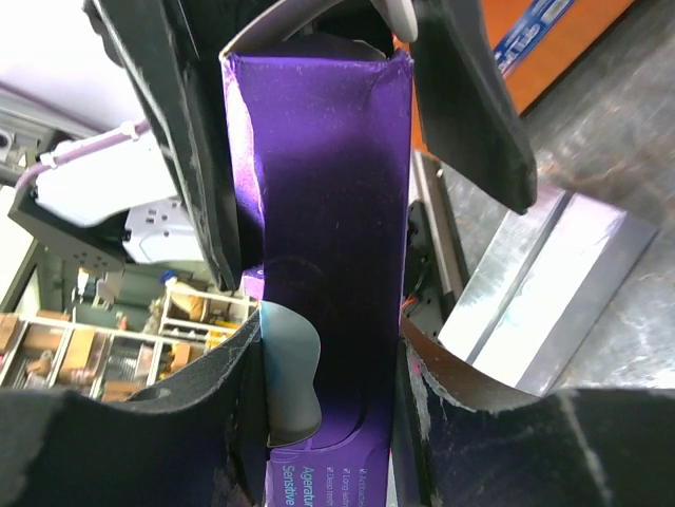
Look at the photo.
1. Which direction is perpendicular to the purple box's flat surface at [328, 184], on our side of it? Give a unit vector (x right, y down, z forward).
(0.03, 0.38, -0.93)
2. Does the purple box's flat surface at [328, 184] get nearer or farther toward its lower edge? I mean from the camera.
Farther
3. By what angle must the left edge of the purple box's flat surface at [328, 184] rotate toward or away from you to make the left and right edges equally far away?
0°
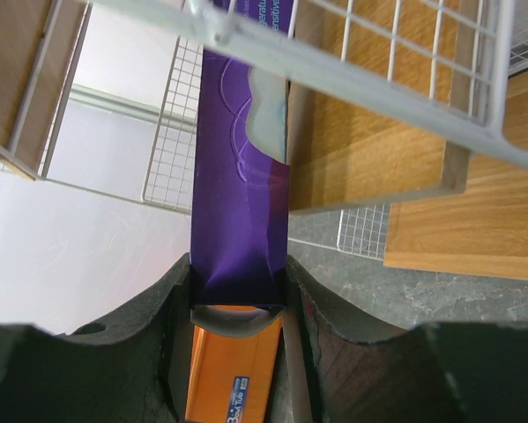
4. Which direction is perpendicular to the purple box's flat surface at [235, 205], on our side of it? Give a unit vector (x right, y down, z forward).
(0.09, -0.16, -0.98)
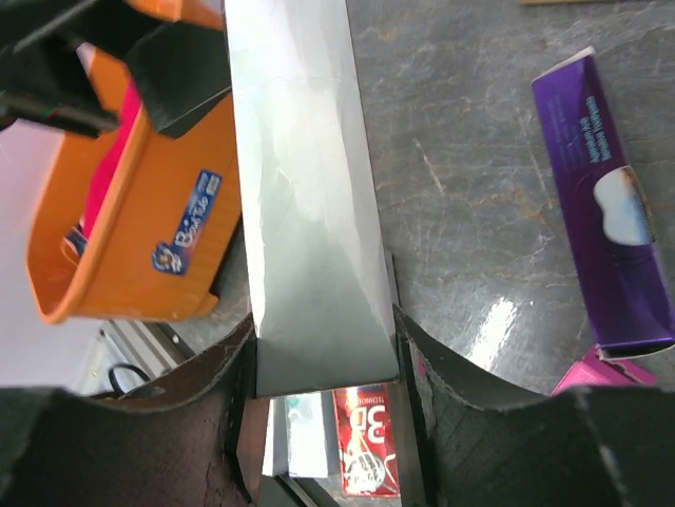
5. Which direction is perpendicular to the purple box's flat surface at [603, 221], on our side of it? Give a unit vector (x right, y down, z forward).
(-0.61, -0.19, -0.77)
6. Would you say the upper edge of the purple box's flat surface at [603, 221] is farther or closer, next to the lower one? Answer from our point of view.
Farther
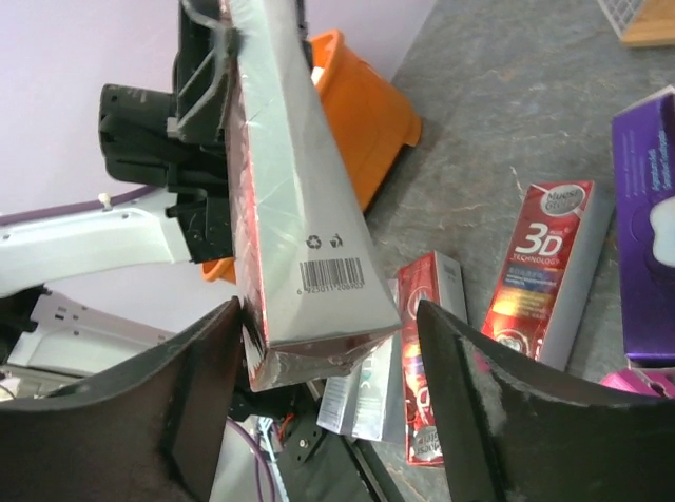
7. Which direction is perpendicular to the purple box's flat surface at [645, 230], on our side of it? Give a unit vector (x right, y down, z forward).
(-0.80, -0.35, -0.49)
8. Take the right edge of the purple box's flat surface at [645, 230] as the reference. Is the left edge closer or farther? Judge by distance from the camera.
Farther
